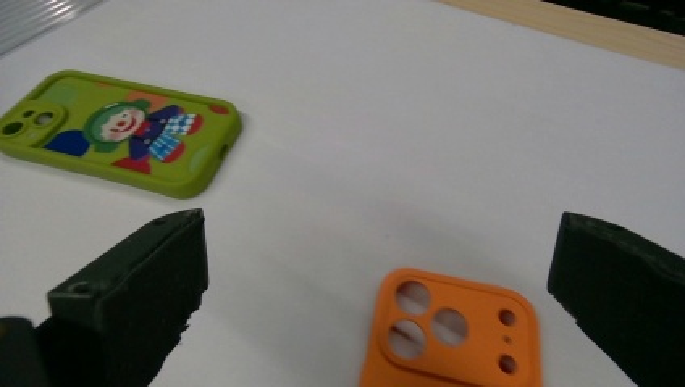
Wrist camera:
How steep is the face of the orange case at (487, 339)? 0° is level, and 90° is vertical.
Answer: 1 degree
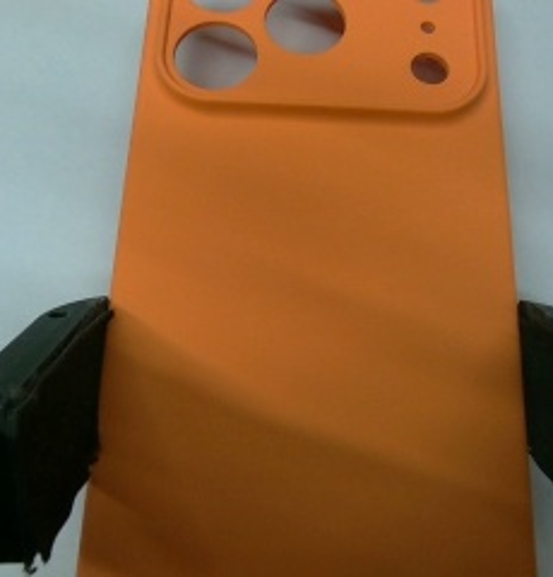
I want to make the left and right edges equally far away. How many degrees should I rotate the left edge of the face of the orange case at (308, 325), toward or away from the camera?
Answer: turn it away from the camera by 4 degrees
